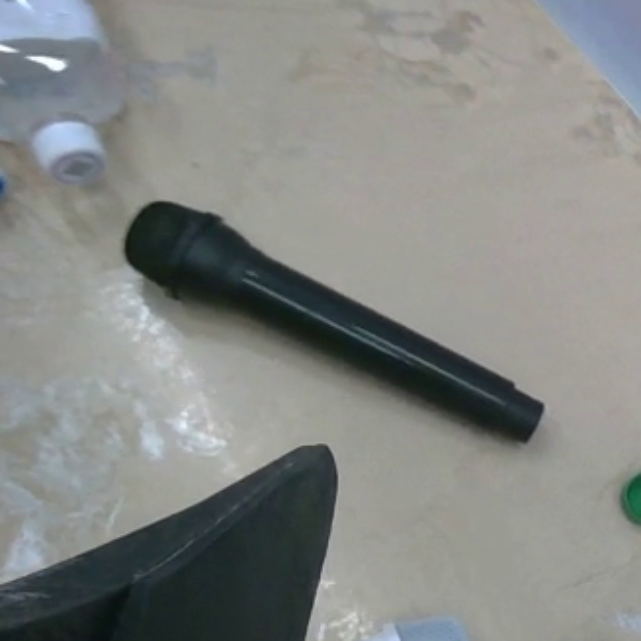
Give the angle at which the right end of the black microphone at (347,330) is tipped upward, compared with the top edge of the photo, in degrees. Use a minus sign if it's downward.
-26
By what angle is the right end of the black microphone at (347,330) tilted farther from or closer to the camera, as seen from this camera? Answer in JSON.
{"direction": "closer", "degrees": 5}
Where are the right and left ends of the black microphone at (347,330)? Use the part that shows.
(538,422) and (130,226)
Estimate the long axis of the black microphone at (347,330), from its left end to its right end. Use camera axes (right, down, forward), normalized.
x=0.89, y=0.44, z=-0.11
